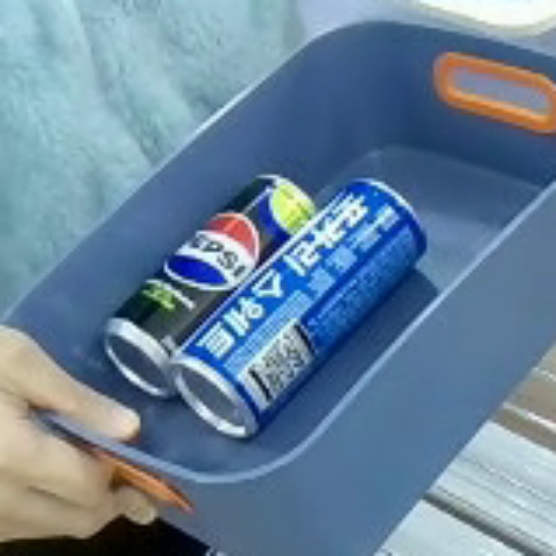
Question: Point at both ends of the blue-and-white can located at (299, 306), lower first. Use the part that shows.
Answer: (200, 417) and (402, 199)

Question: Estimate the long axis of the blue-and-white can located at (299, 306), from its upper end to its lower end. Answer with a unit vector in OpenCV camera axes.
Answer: x=-0.62, y=0.66, z=-0.42

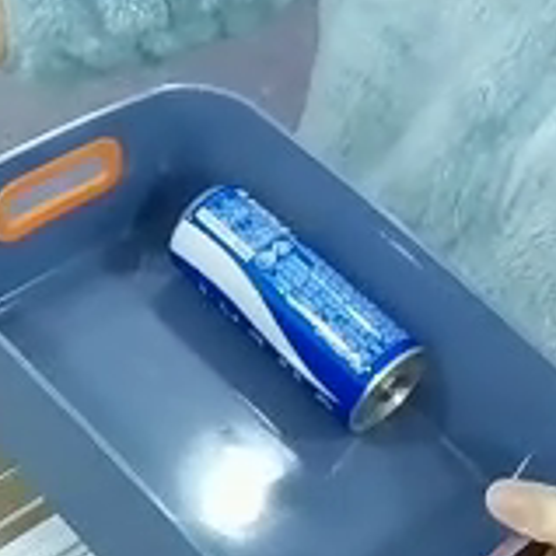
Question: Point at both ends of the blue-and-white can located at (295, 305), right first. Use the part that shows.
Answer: (404, 400) and (184, 213)

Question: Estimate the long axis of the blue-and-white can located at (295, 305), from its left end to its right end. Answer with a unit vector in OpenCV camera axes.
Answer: x=0.71, y=0.59, z=-0.39

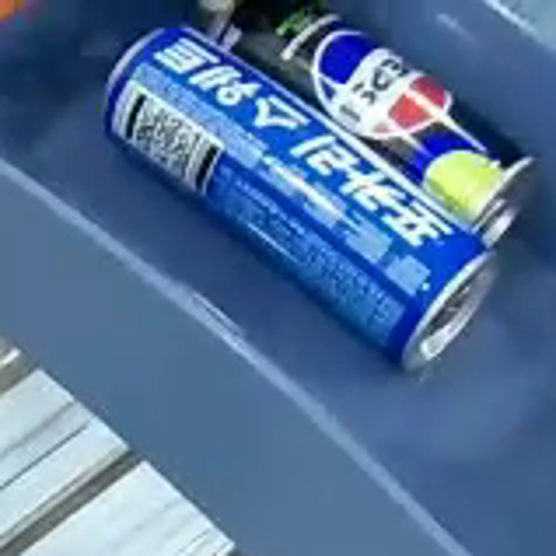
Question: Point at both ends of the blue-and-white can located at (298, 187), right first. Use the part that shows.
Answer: (462, 330) and (124, 57)

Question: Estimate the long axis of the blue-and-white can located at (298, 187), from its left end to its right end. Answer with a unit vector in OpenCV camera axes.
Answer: x=0.73, y=0.63, z=-0.26

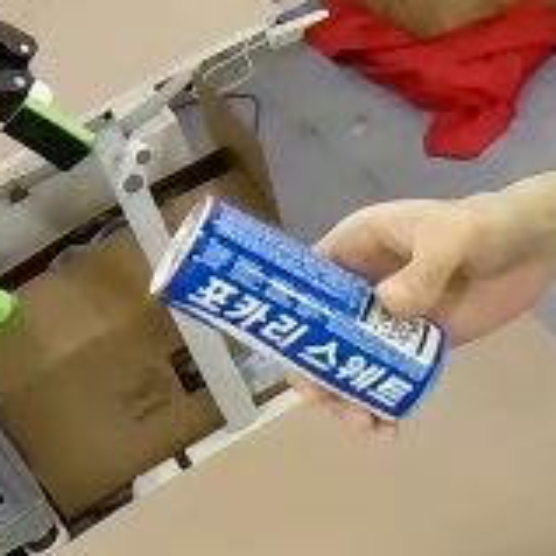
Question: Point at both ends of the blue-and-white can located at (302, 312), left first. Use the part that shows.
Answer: (173, 240) and (430, 387)

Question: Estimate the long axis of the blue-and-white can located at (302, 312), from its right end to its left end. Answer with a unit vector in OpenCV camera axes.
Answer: x=-0.83, y=-0.50, z=-0.23

